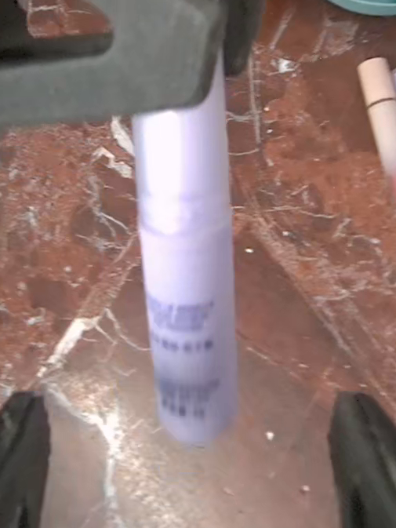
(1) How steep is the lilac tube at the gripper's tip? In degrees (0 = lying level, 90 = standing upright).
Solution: 33 degrees
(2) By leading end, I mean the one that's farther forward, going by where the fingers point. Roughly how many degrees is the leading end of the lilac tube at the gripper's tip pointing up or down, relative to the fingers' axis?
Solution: Up by 75 degrees
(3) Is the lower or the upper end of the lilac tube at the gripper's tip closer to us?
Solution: Upper
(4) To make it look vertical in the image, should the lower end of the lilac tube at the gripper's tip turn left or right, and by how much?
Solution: Turn it left by 3 degrees
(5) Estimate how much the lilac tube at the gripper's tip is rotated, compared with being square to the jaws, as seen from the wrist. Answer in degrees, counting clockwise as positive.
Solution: -4
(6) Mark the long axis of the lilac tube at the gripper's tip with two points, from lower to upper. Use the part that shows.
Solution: (x=199, y=443) and (x=177, y=66)
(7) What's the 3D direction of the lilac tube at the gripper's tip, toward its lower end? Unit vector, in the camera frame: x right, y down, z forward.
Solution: x=0.05, y=0.89, z=0.44
